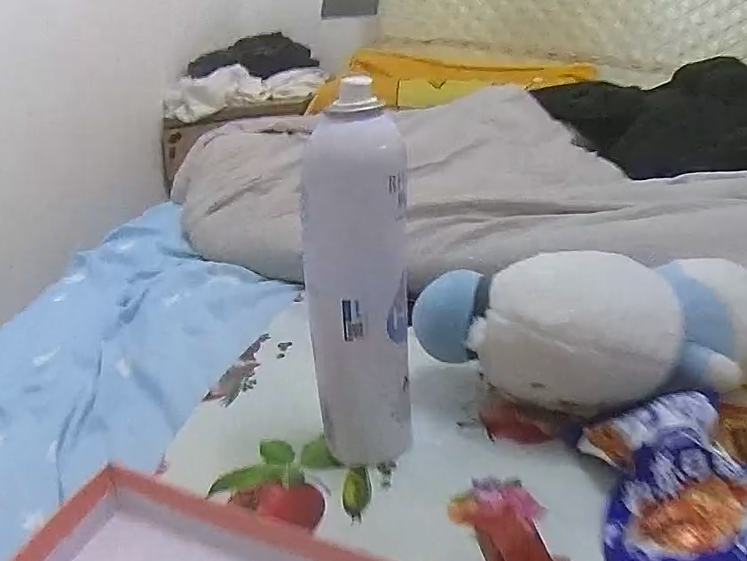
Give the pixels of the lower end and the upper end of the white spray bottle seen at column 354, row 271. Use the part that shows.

column 374, row 469 and column 353, row 74

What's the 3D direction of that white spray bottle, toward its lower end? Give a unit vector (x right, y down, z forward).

(0.08, 0.93, 0.36)

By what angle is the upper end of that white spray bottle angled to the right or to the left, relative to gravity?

left by 3 degrees

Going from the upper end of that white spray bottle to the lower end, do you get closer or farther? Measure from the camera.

farther

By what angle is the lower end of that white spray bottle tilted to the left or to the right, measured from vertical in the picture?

right by 3 degrees

